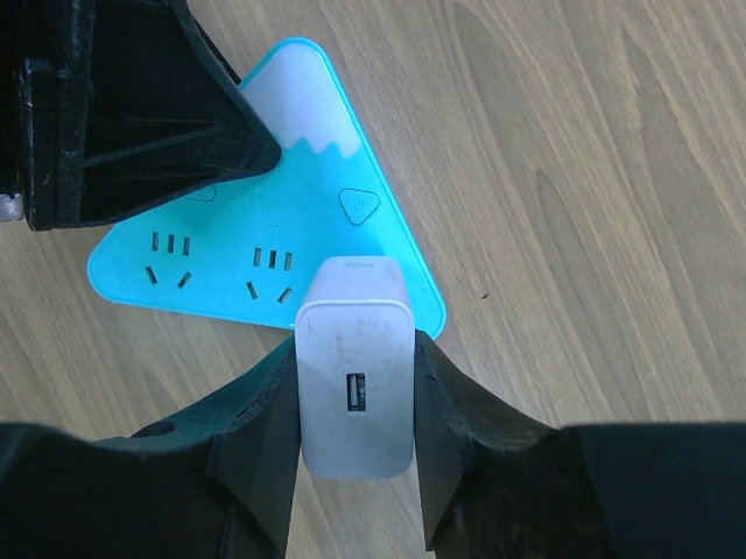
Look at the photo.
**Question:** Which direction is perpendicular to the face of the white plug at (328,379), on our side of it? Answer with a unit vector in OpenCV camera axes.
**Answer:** (0.02, 0.13, -0.99)

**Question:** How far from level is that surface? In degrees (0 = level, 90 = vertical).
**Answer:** 10°

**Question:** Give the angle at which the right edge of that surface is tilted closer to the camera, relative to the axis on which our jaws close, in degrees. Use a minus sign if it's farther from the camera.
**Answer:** -2

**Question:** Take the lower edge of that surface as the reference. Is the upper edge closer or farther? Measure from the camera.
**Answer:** Closer

